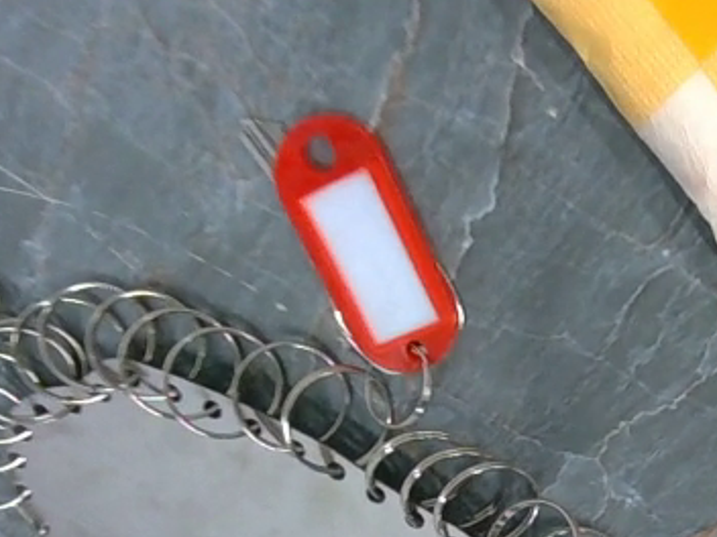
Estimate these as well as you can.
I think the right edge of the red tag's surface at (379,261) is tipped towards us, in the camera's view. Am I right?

Yes.

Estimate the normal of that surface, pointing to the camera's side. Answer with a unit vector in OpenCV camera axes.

x=-0.36, y=0.22, z=-0.91

